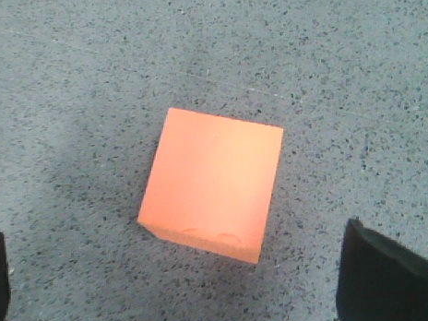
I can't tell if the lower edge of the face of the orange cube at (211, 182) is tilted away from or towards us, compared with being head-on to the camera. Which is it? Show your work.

Normal (right, down, forward): x=-0.09, y=-0.29, z=-0.95
Result: Towards us

